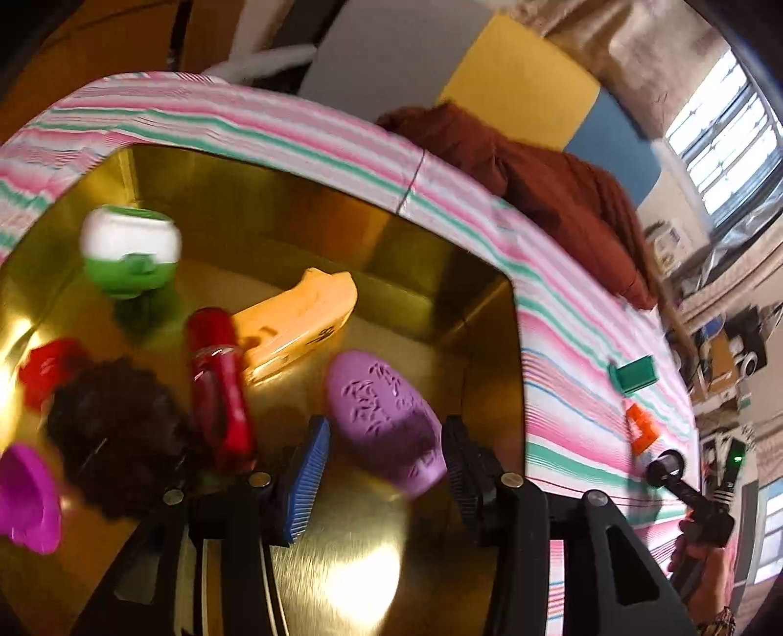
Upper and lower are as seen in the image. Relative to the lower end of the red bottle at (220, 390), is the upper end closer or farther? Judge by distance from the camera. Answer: farther
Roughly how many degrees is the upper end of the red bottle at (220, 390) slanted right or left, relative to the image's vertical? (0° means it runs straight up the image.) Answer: 9° left
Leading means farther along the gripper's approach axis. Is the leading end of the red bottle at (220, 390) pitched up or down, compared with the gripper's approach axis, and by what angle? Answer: 59° up
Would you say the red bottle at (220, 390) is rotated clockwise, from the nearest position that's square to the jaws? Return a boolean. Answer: false
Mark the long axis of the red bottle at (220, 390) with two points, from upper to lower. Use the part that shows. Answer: (212, 307) and (237, 472)
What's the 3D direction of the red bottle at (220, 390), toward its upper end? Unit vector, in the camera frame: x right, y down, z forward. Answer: x=-0.27, y=-0.91, z=0.32
